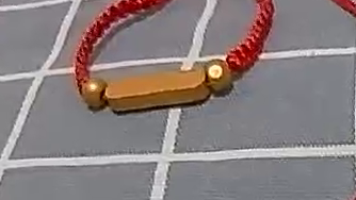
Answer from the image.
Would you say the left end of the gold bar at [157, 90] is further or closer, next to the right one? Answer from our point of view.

Further

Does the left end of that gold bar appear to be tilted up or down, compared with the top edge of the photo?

Down

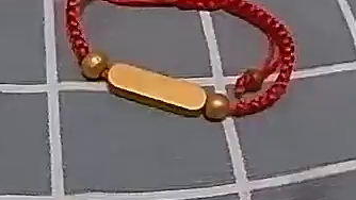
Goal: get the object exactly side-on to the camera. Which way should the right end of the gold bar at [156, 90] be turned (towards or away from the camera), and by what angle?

Turn it 3 degrees away from the camera

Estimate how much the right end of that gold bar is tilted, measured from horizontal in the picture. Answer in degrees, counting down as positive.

16

